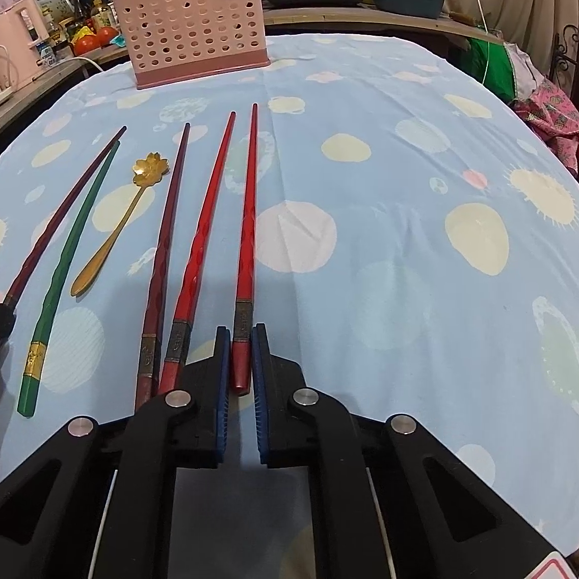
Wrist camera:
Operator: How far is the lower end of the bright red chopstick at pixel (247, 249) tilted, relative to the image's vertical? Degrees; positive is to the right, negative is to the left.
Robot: -3
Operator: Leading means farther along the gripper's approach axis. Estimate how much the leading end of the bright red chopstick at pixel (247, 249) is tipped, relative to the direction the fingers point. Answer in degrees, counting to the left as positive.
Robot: -4
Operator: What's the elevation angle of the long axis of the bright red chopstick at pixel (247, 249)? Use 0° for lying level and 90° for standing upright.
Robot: 0°
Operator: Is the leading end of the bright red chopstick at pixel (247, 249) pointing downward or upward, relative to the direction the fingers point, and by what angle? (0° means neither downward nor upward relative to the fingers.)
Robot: 37° up
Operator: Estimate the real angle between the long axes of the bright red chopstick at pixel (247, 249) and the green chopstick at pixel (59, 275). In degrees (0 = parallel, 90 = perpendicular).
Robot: 6°
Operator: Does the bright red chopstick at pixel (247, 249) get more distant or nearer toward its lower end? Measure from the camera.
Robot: Nearer
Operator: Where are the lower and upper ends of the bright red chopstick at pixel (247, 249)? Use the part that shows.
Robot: (238, 395) and (255, 103)
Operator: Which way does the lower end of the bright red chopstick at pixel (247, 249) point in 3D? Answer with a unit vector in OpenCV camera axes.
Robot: [0.03, 0.84, -0.54]
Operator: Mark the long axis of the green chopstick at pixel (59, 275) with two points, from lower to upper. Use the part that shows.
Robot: (24, 416) and (119, 141)
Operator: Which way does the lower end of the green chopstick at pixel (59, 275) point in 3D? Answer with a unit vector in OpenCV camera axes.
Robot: [0.14, 0.82, -0.55]
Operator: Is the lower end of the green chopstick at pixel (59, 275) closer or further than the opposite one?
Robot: Closer
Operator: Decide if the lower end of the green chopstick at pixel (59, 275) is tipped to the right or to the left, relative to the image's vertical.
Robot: Left
